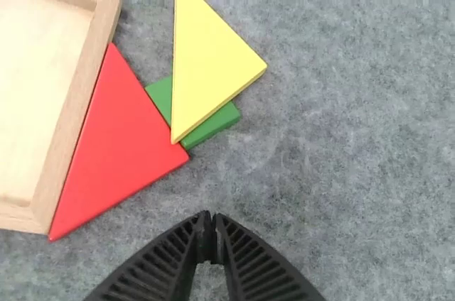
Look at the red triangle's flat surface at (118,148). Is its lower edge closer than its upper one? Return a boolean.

true

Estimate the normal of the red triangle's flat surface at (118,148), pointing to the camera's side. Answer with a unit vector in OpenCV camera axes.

[0.26, -0.30, -0.92]

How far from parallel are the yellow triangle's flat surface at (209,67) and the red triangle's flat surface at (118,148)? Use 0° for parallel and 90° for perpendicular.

1 degree

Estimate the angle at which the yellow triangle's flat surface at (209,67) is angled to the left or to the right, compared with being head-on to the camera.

16 degrees right

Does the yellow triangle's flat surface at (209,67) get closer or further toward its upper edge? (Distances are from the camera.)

further

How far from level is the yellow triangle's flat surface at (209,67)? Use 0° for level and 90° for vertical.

2 degrees

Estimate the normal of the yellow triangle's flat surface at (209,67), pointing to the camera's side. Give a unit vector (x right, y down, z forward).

[0.28, -0.32, -0.91]

